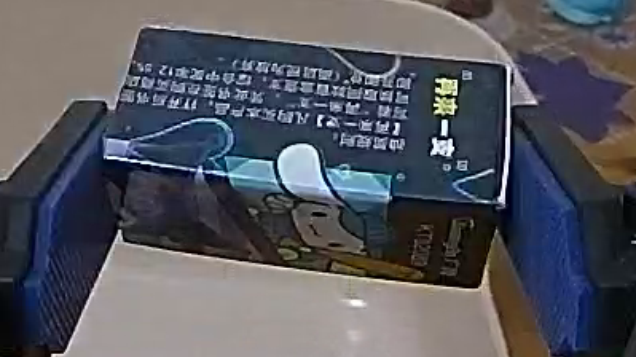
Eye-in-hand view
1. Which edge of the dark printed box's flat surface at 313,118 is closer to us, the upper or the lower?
Lower.
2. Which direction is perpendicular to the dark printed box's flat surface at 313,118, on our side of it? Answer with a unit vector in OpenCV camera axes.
(0.03, -0.55, -0.84)
